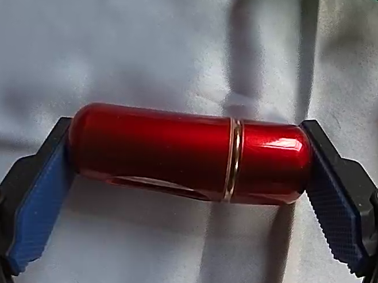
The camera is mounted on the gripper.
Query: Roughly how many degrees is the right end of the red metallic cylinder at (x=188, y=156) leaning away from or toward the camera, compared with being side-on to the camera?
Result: 1° toward
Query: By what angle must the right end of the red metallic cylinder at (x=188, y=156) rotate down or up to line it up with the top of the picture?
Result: turn it 8° up
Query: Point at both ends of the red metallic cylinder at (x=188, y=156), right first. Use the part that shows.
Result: (x=309, y=168) and (x=68, y=135)
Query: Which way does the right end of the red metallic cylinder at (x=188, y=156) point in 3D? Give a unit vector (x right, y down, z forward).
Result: (0.99, 0.14, -0.02)
